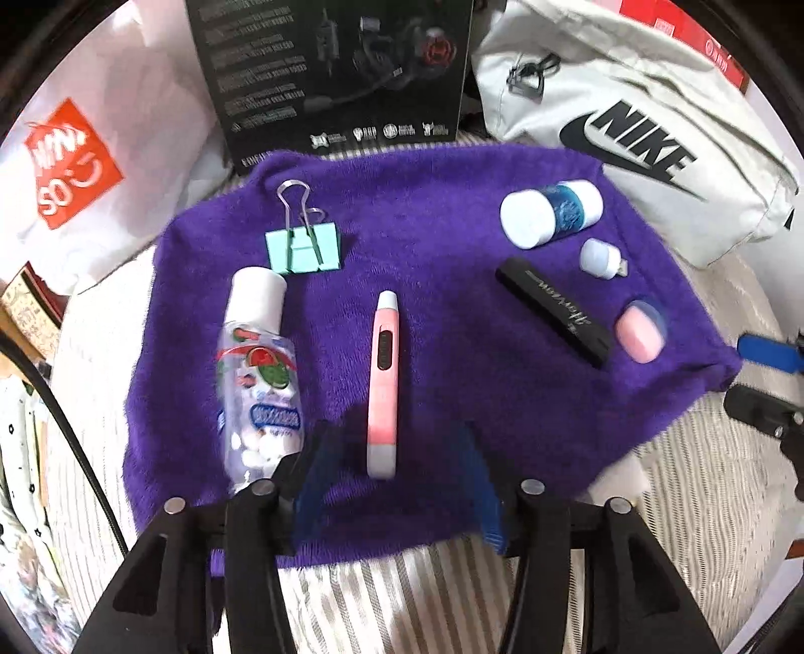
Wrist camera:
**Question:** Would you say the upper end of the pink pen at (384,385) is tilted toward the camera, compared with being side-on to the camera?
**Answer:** no

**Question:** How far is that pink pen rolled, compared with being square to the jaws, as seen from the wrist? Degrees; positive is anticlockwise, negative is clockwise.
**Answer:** -2

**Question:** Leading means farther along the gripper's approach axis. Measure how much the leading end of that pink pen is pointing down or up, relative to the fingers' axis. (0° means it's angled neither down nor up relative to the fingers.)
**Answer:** 50° up

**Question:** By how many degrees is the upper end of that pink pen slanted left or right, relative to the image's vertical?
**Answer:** 3° right

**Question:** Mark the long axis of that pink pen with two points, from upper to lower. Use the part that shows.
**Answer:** (388,291) and (380,479)

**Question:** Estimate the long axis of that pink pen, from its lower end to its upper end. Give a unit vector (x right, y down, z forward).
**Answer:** [0.02, -0.88, 0.48]

